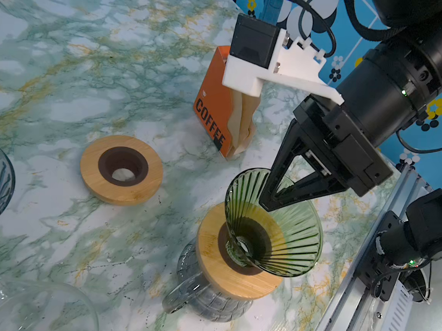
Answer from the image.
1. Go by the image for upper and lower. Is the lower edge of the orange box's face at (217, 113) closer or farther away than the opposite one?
farther away
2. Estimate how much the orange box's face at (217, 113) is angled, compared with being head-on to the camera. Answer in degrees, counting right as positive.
-51
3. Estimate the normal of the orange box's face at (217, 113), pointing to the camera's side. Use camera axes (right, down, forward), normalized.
(-0.76, 0.23, -0.60)
